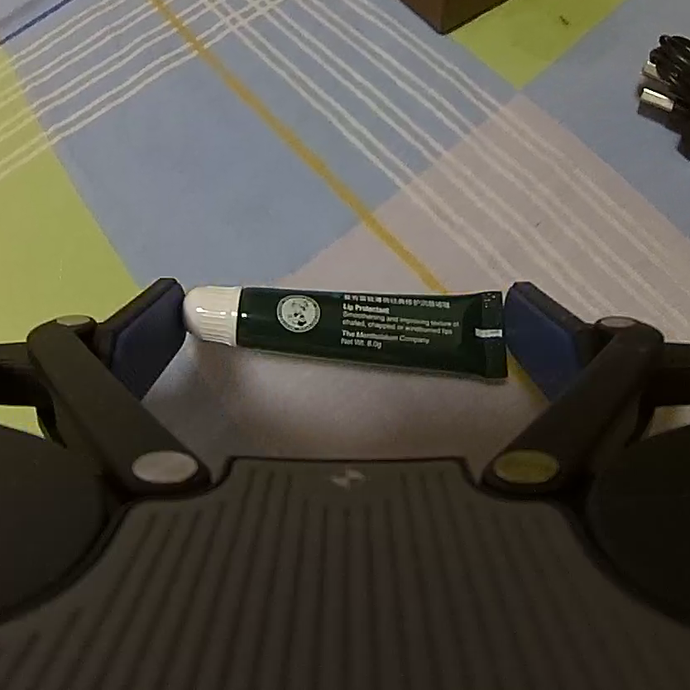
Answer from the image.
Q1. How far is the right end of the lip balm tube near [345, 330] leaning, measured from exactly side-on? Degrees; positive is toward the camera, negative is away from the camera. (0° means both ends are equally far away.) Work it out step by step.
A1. Ends: right [510, 343]; left [182, 307]
Axis, left to right (right, down, forward): x=0.99, y=0.11, z=0.03
Result: -2

